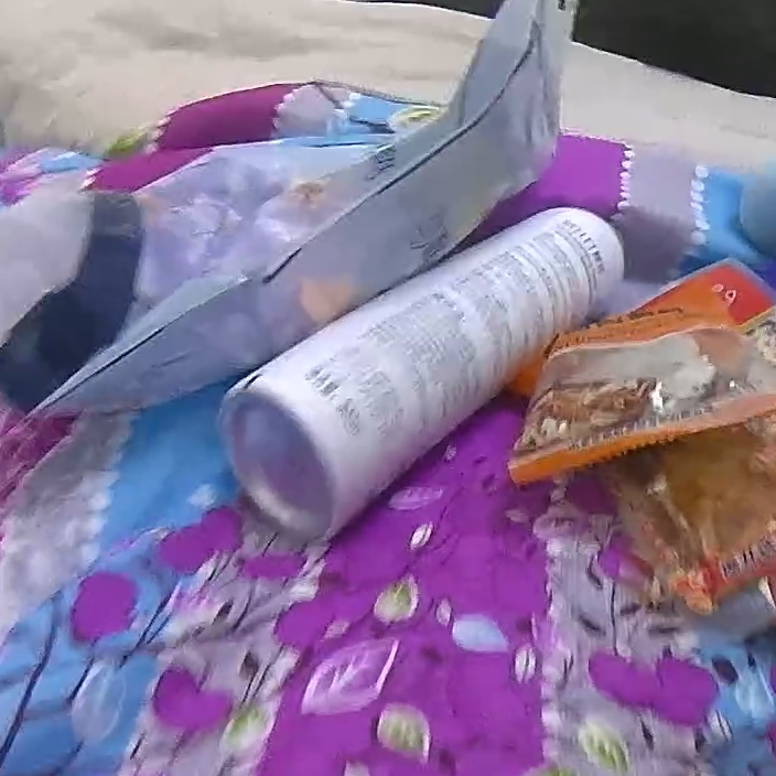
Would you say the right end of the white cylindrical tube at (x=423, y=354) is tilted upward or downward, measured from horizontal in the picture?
up
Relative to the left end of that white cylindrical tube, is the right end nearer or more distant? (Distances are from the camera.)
more distant
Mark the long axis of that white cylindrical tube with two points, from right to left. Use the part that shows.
(x=611, y=227) and (x=250, y=498)
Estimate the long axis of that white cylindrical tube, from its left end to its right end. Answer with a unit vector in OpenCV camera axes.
(0.63, -0.47, 0.62)
